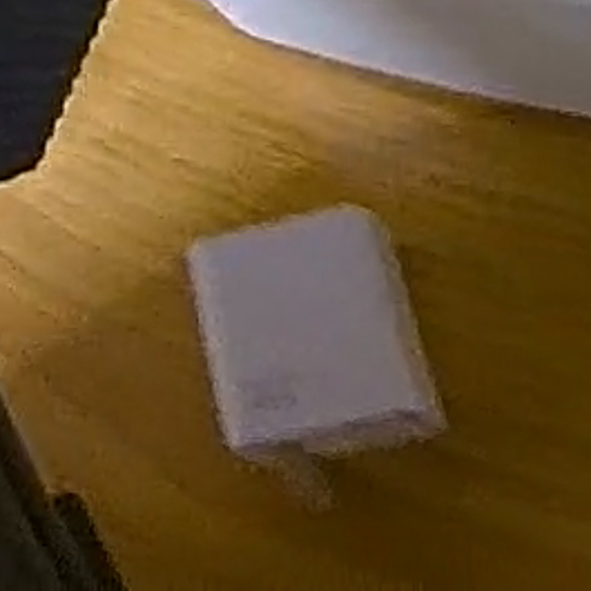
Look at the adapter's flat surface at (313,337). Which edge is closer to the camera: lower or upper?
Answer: the lower edge
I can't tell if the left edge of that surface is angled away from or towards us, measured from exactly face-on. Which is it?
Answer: away from us
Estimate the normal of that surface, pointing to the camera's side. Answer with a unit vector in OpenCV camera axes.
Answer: [-0.31, -0.35, -0.88]
